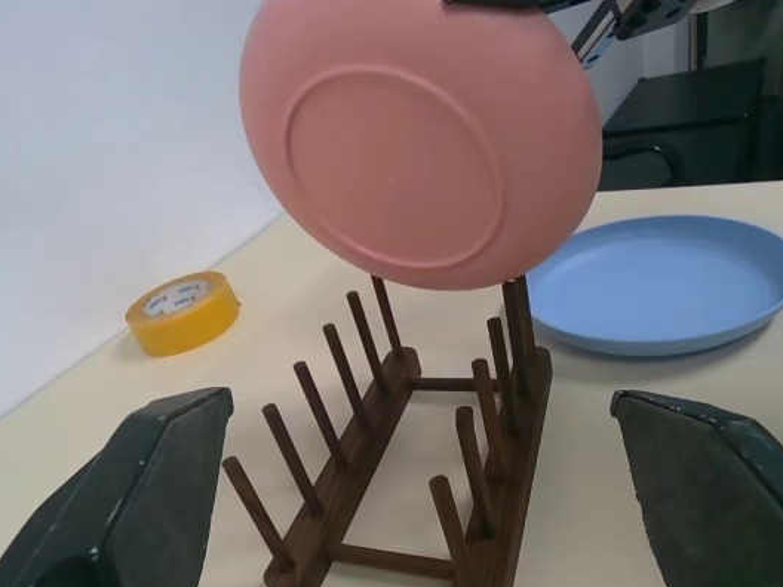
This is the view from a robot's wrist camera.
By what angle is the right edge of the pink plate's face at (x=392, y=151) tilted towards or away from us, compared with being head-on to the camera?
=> 26° towards us
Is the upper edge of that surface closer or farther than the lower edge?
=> Closer
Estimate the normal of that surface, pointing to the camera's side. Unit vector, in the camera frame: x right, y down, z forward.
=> (-0.40, 0.62, -0.68)
